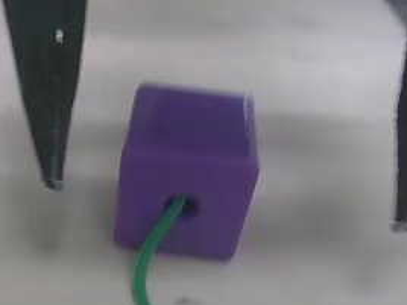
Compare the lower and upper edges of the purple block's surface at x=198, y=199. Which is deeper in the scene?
The lower edge.
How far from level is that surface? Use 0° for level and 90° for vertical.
86 degrees.
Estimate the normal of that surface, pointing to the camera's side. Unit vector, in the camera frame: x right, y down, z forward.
[0.01, 0.51, -0.86]
